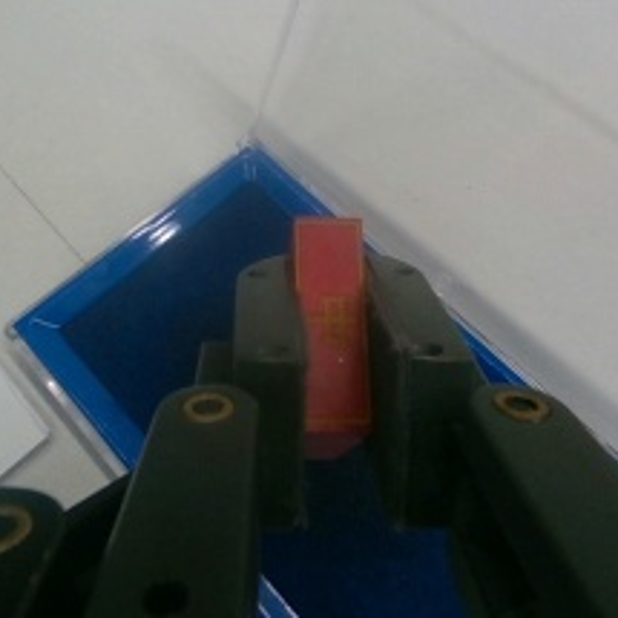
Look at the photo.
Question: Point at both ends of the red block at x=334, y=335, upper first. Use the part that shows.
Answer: x=325, y=218 and x=344, y=458

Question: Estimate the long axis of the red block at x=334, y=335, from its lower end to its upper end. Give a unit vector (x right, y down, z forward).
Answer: x=-0.06, y=-0.93, z=0.37

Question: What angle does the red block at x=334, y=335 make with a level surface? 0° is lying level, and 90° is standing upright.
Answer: 1 degree

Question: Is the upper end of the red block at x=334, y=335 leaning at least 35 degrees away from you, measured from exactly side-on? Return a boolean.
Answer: false

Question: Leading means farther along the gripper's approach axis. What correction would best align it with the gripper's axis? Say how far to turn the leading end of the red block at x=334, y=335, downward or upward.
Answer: turn it 48 degrees down

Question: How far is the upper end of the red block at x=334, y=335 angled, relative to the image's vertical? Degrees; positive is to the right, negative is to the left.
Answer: -5

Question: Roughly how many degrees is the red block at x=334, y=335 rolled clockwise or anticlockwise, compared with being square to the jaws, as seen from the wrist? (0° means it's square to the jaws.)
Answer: 3 degrees anticlockwise

